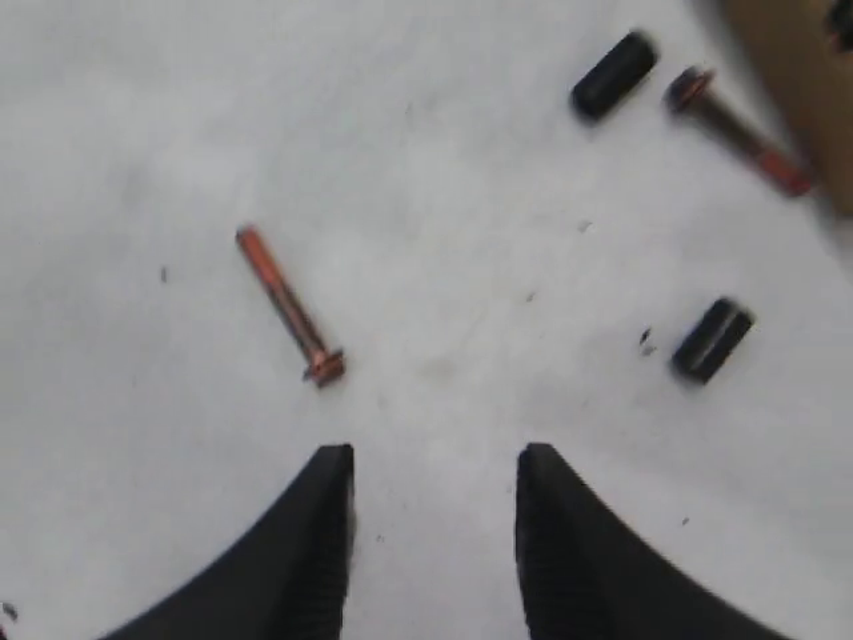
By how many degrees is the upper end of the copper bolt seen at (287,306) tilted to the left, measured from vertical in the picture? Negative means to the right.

30

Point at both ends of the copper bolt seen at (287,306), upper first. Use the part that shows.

(241,228) and (332,382)

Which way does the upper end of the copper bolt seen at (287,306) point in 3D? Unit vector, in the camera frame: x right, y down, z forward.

x=-0.51, y=-0.86, z=-0.01

